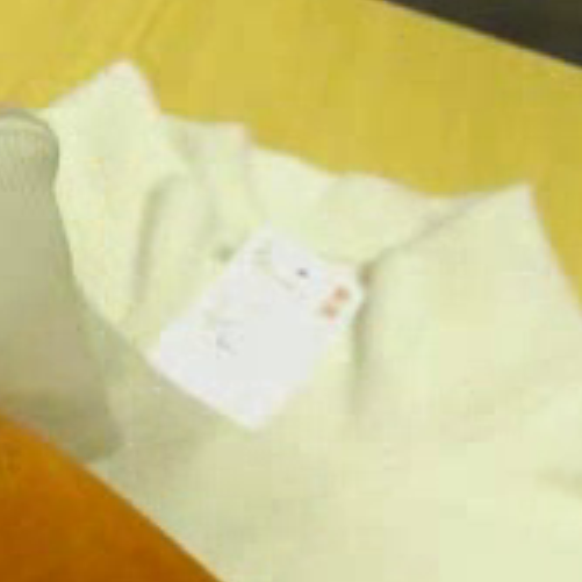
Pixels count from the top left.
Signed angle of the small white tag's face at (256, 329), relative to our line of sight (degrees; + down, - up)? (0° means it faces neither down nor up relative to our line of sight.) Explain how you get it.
Normal (right, down, forward): [0.29, -0.38, -0.88]
Result: -21
